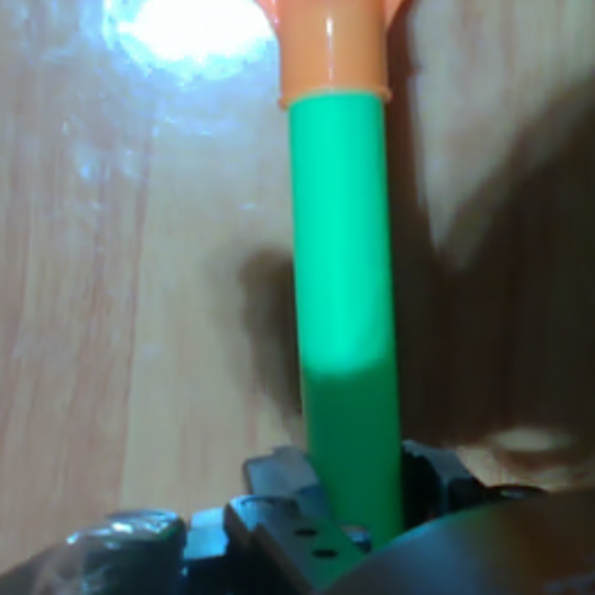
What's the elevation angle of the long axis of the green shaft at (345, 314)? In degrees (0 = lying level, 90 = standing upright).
21 degrees
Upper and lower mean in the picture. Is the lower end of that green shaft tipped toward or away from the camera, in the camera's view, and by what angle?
4 degrees toward the camera
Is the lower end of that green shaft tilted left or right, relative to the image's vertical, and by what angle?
4 degrees right
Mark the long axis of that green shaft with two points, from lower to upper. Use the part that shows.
(362, 544) and (328, 93)
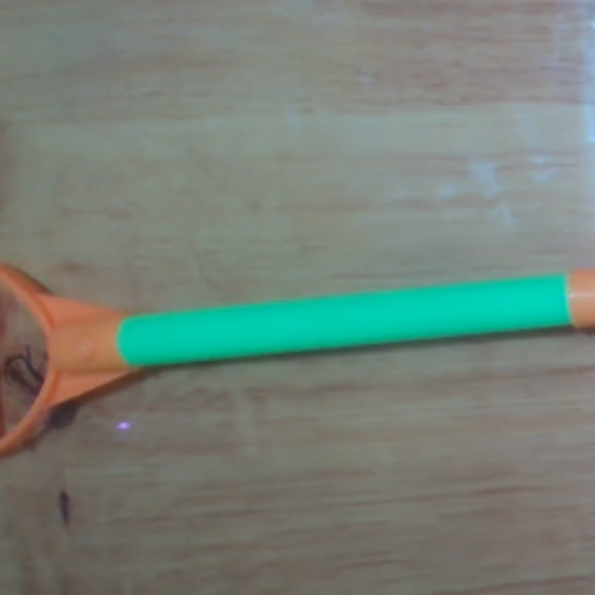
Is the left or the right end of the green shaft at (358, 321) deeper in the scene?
The left end
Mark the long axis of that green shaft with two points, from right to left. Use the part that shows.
(568, 299) and (118, 346)
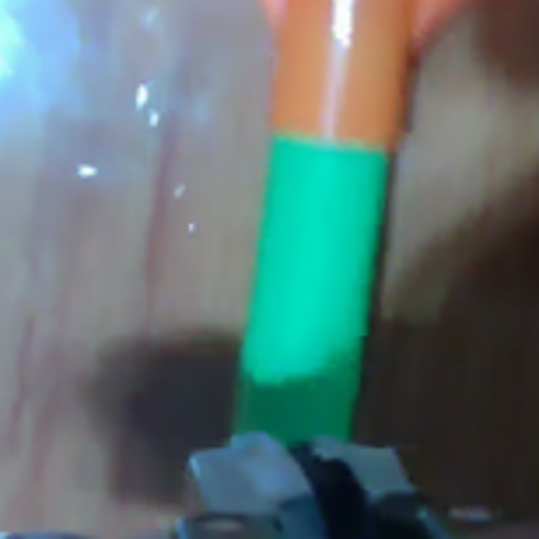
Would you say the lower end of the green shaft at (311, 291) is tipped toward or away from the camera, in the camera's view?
Away from the camera
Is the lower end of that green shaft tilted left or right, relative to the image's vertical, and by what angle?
7 degrees left
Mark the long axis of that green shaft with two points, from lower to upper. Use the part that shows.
(293, 444) and (329, 141)
